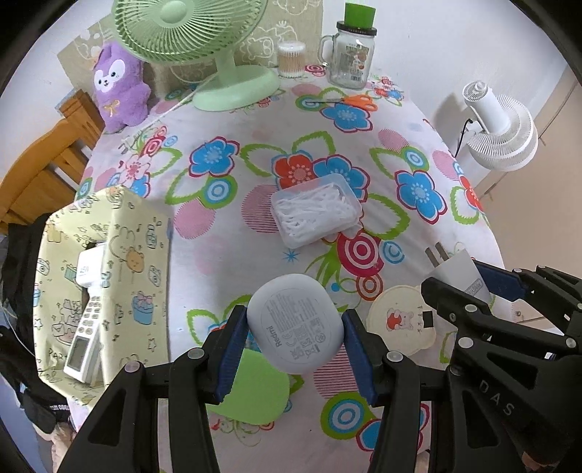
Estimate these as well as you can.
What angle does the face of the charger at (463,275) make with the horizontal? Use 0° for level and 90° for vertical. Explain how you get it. Normal (right, down, forward): (0.01, -0.50, -0.87)
Up: (-0.01, -0.40, -0.92)
Result: 7 degrees.
